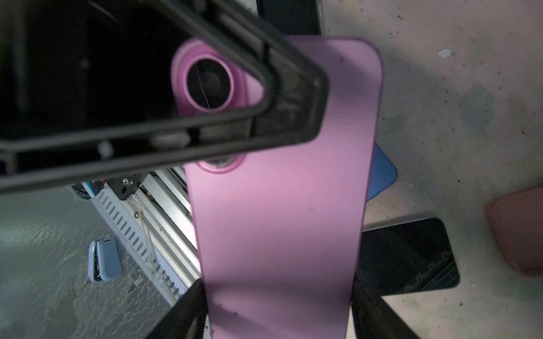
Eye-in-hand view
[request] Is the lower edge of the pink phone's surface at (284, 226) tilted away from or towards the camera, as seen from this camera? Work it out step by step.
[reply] Normal (right, down, forward): x=-0.02, y=0.24, z=-0.97
Result: Away from the camera
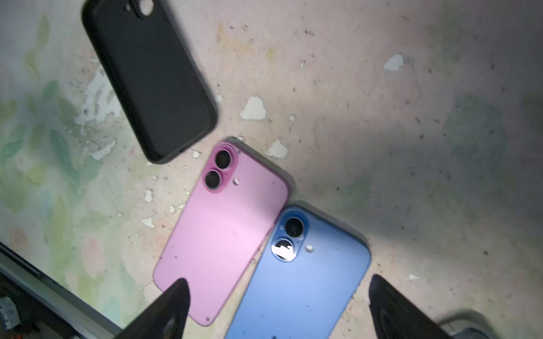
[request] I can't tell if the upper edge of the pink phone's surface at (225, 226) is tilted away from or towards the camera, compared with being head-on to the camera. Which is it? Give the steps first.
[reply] Normal (right, down, forward): x=-0.24, y=0.11, z=-0.96
Result: Towards the camera
